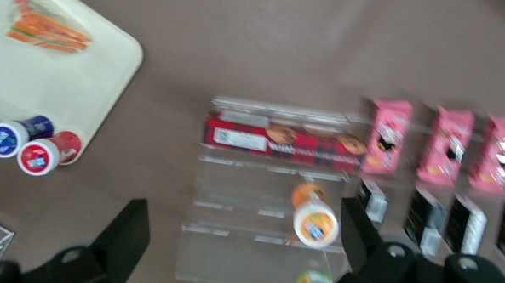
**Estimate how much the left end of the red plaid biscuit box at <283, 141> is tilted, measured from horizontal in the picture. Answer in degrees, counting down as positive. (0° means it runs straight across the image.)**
-11

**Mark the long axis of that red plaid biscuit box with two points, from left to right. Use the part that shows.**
<204, 124> and <365, 157>

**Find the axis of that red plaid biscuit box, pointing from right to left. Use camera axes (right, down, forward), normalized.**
(-0.98, -0.20, 0.01)

